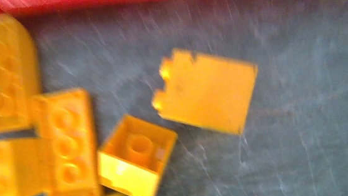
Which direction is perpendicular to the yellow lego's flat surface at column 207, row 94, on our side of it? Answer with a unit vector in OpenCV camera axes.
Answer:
(-0.08, -0.12, -0.99)
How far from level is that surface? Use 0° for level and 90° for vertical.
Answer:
1°
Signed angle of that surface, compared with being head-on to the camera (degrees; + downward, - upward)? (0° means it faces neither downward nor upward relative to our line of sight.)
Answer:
-7
